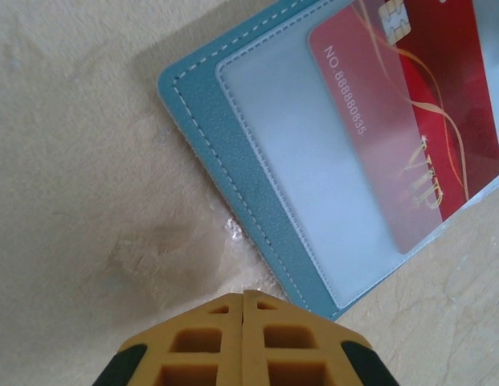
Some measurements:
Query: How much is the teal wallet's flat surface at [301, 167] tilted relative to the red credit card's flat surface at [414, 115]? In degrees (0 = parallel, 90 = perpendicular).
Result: 1 degree.
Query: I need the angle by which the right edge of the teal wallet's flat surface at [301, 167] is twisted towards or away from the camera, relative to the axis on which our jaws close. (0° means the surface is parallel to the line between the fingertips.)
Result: Away by 18 degrees.
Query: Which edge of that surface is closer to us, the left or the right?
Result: Left.
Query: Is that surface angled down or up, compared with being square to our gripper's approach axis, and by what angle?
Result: Up by 8 degrees.
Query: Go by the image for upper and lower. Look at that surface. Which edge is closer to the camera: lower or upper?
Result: Upper.
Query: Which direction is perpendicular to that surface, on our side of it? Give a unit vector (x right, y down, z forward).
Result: x=0.33, y=0.30, z=-0.89
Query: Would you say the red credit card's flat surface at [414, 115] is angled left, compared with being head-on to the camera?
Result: Nope.
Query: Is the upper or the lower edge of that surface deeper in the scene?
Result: Lower.
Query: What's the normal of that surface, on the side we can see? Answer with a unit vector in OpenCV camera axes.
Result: x=0.35, y=0.31, z=-0.89
